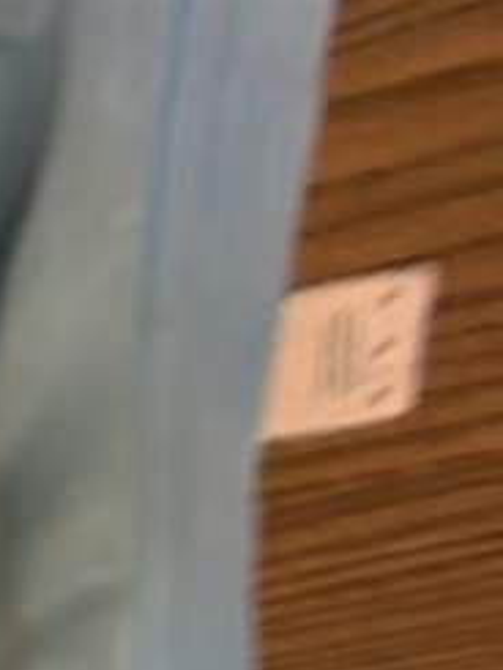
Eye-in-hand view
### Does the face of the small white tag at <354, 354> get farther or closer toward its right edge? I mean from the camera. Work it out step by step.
Normal (right, down, forward): (0.45, 0.30, -0.84)
Result: farther

